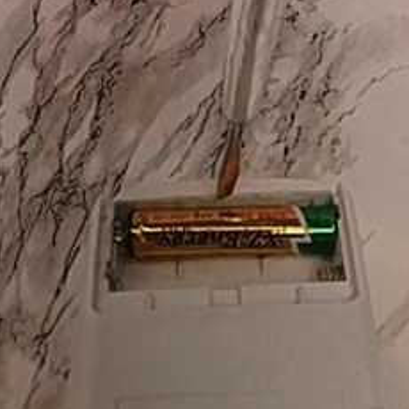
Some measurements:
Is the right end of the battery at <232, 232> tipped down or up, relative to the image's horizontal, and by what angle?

Up by 1°.

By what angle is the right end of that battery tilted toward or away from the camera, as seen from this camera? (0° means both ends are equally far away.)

Toward by 3°.

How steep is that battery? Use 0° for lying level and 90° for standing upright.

11°.

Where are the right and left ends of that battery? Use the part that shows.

<337, 232> and <128, 235>

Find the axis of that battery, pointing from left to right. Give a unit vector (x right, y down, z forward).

[0.99, -0.02, -0.10]

